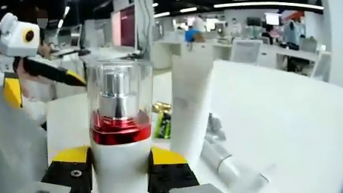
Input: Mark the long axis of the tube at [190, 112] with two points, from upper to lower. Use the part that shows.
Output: [191, 55] and [183, 168]
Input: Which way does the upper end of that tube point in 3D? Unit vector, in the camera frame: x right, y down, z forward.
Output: [0.00, -0.95, -0.32]
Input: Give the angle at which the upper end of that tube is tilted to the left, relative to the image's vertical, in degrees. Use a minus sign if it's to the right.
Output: -4
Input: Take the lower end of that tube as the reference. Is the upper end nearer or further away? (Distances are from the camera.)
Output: nearer
